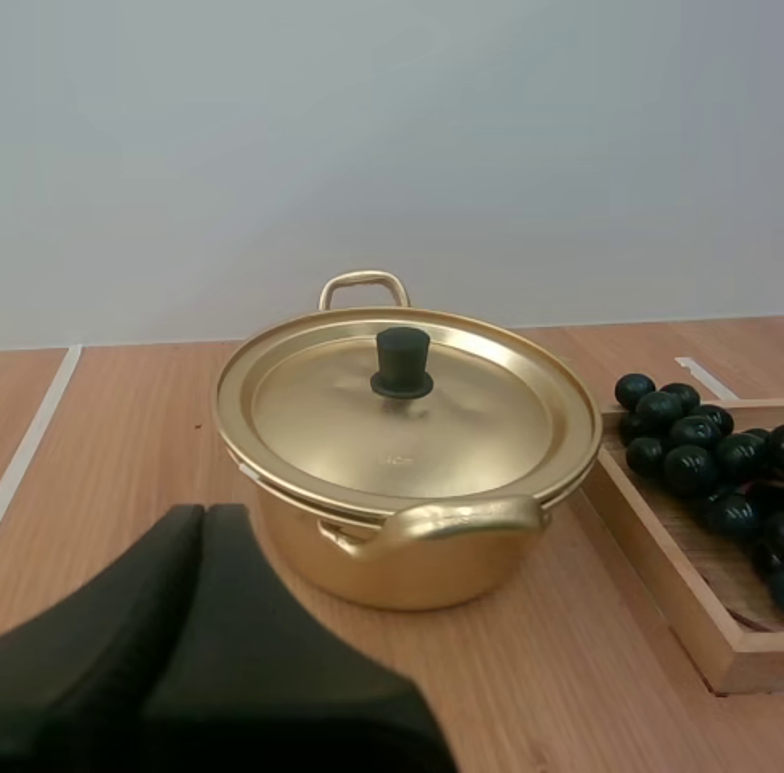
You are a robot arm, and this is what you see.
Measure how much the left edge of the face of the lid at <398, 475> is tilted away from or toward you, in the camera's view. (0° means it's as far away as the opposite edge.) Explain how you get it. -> Normal (right, down, forward): (0.06, -0.85, -0.52)
Result: 7° toward me.
